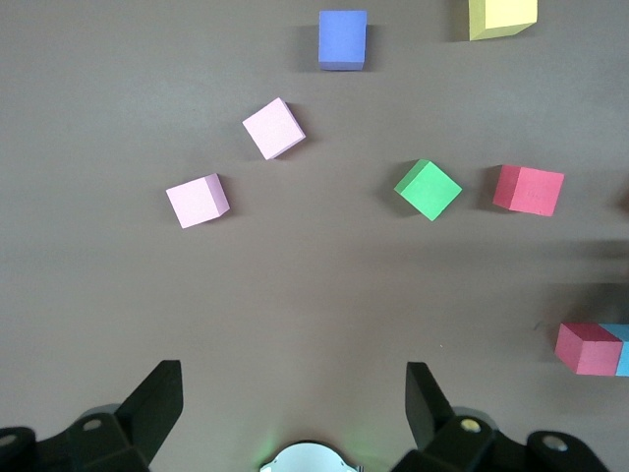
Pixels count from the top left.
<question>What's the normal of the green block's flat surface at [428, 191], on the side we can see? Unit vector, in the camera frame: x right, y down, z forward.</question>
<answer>x=-0.05, y=0.23, z=-0.97</answer>
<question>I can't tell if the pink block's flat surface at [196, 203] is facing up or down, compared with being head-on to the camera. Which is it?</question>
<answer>Down.</answer>
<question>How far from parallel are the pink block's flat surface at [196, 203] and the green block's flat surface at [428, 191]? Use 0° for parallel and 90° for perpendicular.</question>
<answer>0°.</answer>
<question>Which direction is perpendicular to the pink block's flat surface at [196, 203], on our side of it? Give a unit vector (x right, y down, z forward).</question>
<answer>x=-0.04, y=0.23, z=-0.97</answer>
